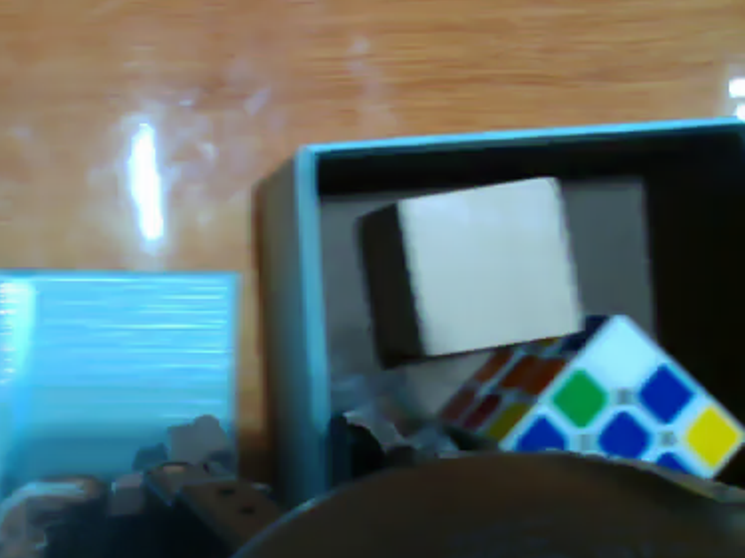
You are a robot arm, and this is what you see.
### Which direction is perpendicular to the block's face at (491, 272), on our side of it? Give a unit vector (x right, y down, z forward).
[0.26, -0.02, -0.96]

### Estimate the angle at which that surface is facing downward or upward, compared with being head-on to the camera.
up by 2 deg

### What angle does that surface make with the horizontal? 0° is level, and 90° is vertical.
1 deg

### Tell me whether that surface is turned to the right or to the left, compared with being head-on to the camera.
right

